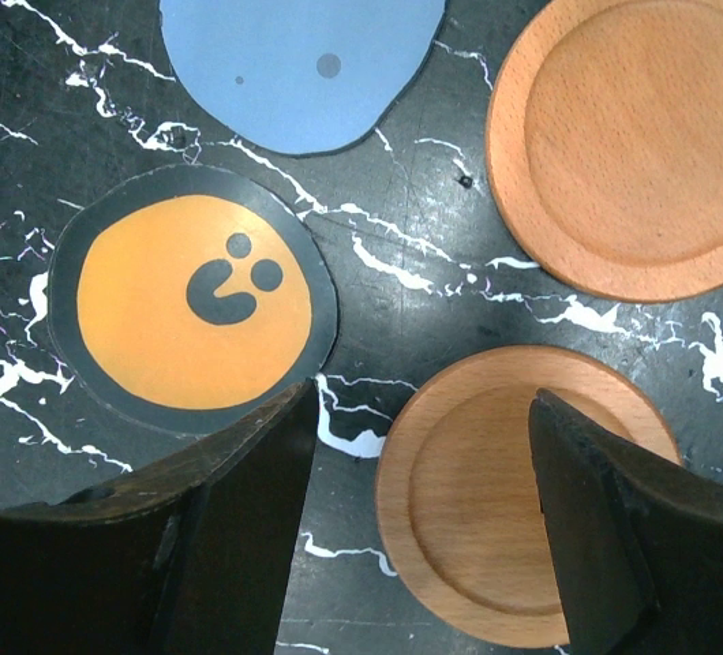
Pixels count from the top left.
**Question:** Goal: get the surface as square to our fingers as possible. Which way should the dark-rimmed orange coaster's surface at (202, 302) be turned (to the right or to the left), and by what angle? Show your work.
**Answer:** Normal (right, down, forward): (-0.20, 0.10, -0.98)
Fingers: (0.09, -0.76, 0.64)
Result: turn it right by 6°

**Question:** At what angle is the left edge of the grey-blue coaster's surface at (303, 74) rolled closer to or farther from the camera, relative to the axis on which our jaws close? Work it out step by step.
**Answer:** Normal (right, down, forward): (-0.20, 0.10, -0.97)
Line between the fingertips: (0.99, 0.00, -0.13)
Result: farther by 4°

